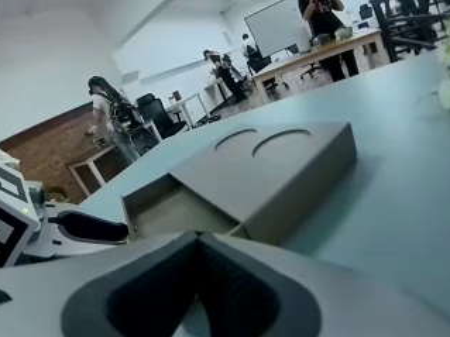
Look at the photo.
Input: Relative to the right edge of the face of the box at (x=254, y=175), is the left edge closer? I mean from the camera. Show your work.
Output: Normal (right, down, forward): [-0.39, -0.83, -0.40]
Result: no
